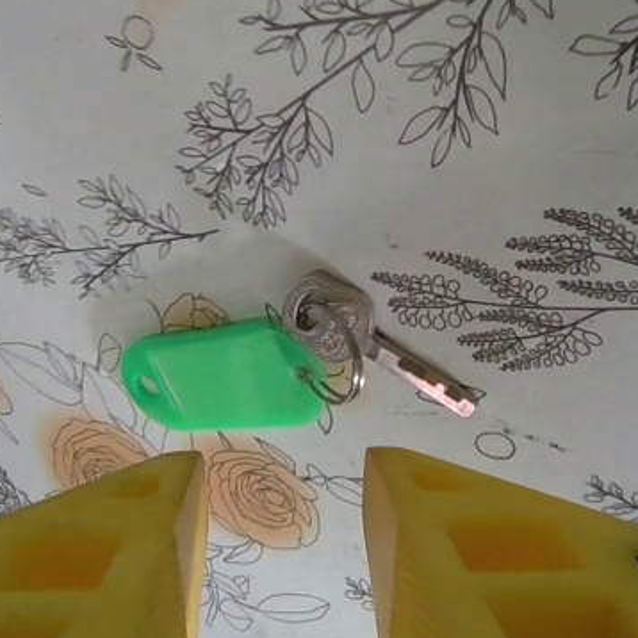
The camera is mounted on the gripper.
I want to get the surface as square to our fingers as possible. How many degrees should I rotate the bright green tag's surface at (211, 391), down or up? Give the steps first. Normal (right, down, forward): (-0.41, 0.52, -0.75)
Fingers: (-0.06, -0.55, 0.83)
Result: Turn it up by 2 degrees.
